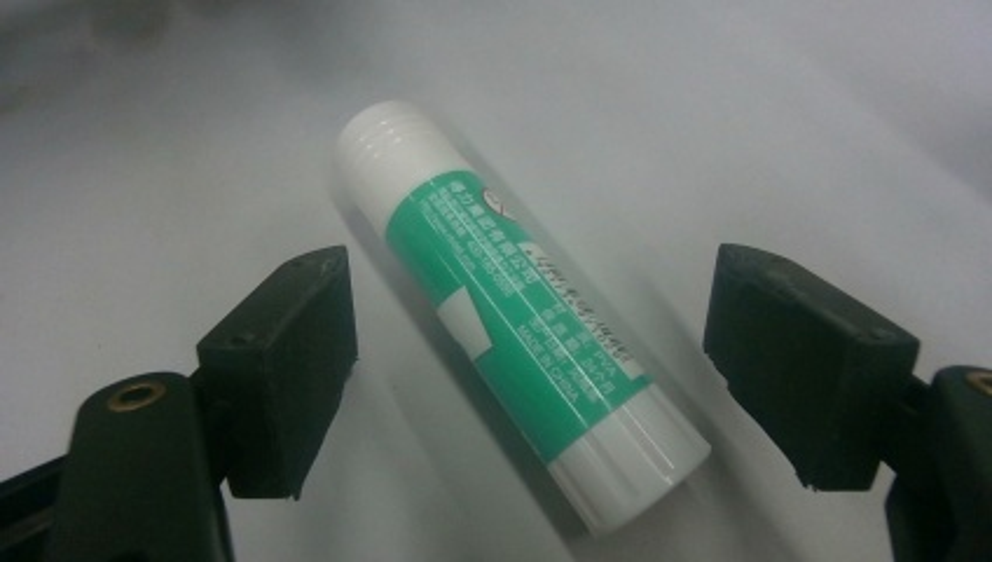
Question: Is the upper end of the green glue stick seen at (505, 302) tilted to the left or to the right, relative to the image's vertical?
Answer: to the left

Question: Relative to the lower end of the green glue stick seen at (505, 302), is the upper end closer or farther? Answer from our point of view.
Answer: farther

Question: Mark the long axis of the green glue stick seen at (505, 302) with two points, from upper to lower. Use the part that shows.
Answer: (363, 111) and (652, 502)

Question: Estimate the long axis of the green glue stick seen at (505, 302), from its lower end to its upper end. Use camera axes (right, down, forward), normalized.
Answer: x=-0.56, y=-0.75, z=0.36

